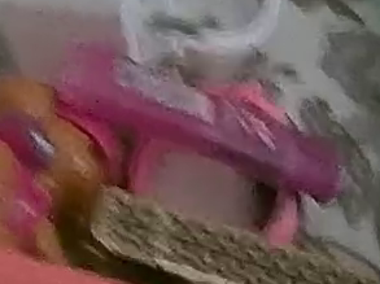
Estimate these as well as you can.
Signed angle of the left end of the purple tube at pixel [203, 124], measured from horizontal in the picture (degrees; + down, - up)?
-22
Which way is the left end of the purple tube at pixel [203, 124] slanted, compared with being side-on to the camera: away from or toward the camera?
toward
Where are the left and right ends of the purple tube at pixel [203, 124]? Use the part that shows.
[61, 70] and [342, 182]
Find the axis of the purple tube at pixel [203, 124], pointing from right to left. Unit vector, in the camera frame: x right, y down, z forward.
[-0.91, -0.35, -0.22]
